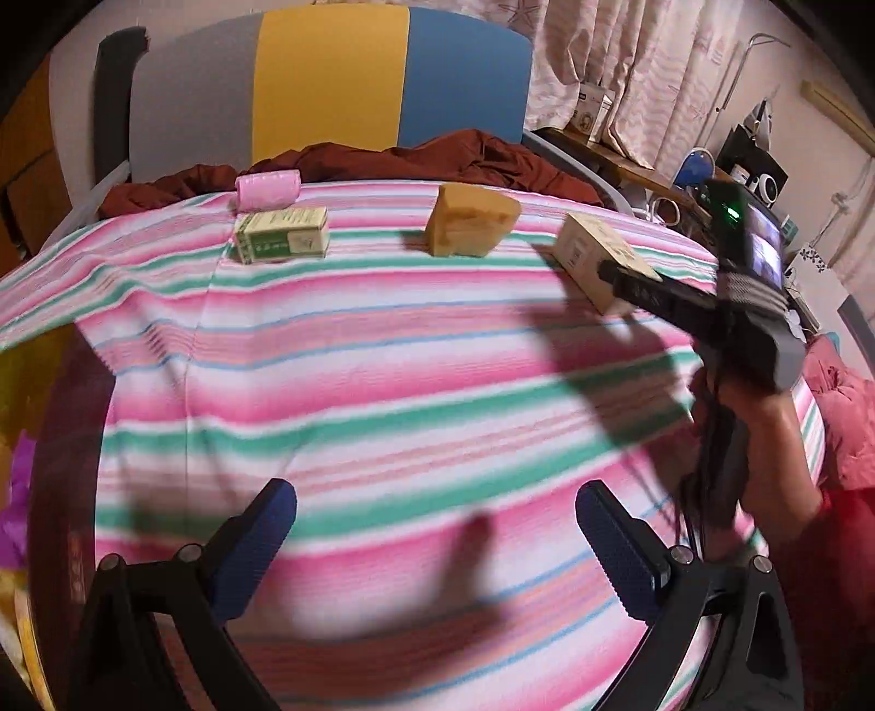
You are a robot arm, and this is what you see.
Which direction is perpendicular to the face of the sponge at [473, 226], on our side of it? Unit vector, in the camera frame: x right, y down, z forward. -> x=0.30, y=0.82, z=-0.48
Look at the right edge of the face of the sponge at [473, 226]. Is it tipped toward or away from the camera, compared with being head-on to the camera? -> away
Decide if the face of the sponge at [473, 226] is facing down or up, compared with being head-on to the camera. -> down
